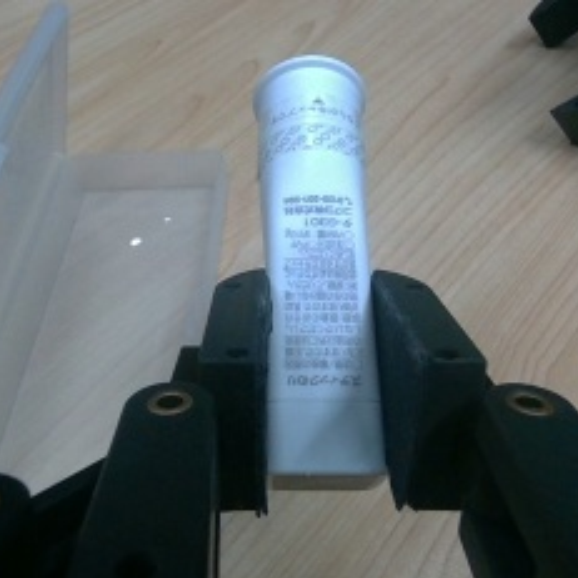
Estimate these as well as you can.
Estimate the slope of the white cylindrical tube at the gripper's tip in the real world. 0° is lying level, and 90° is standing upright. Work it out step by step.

Ends: upper 309,56; lower 328,486
Axis, lower to upper (right, down, forward): (-0.02, -0.93, 0.37)
Up: (-0.05, -0.59, -0.81)
Result: 14 deg

